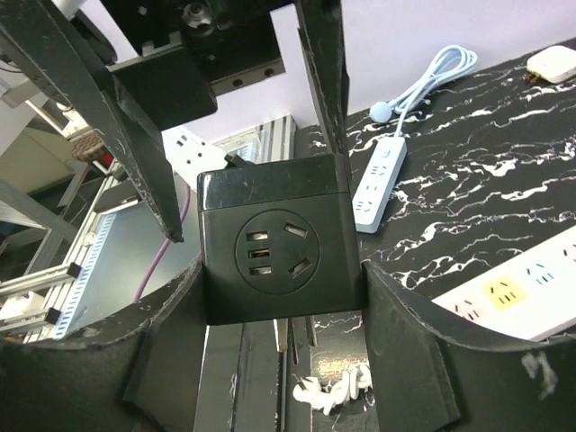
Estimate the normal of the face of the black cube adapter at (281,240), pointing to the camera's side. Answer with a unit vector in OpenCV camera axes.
x=-0.08, y=-0.17, z=-0.98
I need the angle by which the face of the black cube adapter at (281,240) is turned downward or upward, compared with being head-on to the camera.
Up by 6 deg
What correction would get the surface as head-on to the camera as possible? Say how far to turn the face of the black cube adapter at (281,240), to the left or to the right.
Turn it right by 6 deg
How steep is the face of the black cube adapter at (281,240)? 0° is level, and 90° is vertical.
35 deg
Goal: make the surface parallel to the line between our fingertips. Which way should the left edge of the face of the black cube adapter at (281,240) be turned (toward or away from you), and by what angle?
Turn it toward me by 4 deg
